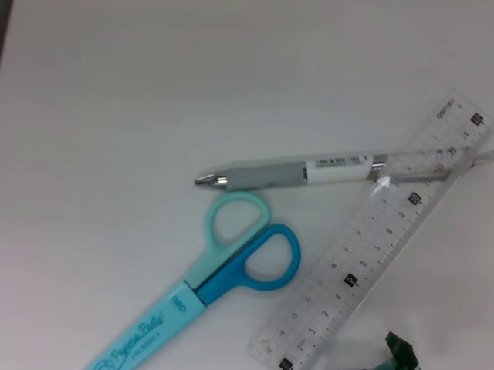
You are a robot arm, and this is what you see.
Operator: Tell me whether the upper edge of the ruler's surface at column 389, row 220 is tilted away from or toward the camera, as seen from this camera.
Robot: Away.
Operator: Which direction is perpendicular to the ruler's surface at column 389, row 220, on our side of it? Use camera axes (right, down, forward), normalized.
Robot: [-0.01, -0.22, -0.98]
